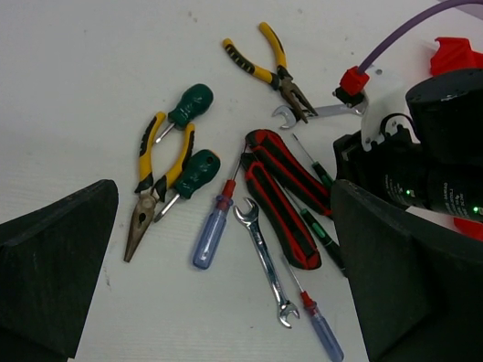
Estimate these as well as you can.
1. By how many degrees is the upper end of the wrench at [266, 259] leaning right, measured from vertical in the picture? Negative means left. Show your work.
Ends: upper [242, 199]; lower [293, 326]
Result: -22
